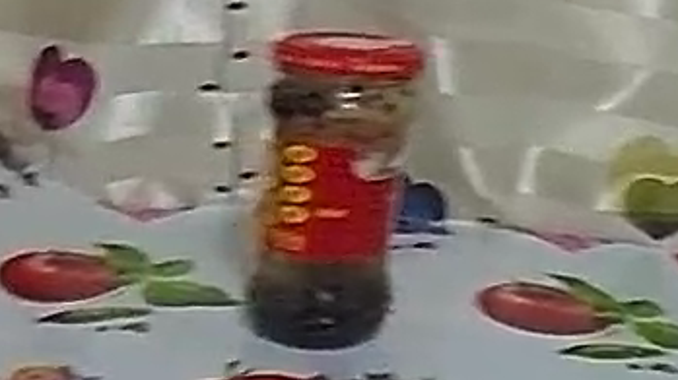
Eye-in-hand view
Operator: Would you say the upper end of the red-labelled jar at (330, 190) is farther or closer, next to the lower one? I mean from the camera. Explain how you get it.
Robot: Ends: upper (355, 33); lower (309, 349)
Axis, lower to upper (right, down, forward): [0.11, -0.95, -0.29]
Result: Closer.
